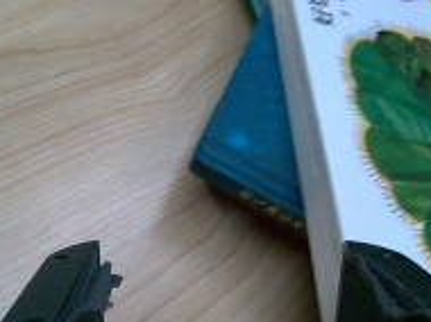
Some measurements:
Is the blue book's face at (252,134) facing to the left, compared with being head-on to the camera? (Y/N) N
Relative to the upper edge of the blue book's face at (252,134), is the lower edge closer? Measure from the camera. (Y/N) Y
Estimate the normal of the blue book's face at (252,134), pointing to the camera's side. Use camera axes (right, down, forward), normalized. x=0.34, y=-0.51, z=-0.79
